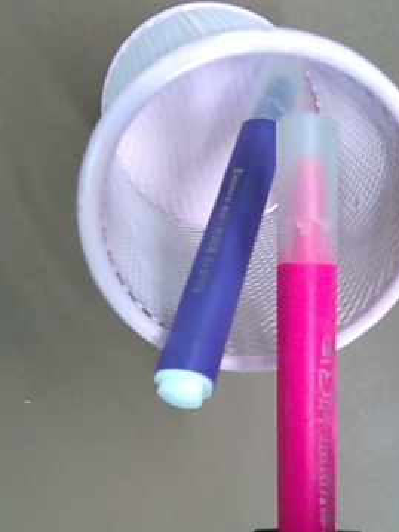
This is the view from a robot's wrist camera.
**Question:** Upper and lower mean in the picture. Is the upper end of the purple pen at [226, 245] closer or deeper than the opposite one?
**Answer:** Deeper

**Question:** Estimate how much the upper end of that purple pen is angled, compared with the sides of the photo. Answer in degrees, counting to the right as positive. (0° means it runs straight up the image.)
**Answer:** 17

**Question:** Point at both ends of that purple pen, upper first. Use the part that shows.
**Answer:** [278, 73] and [178, 407]

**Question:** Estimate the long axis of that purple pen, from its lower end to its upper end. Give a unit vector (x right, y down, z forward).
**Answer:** x=0.26, y=-0.78, z=0.57

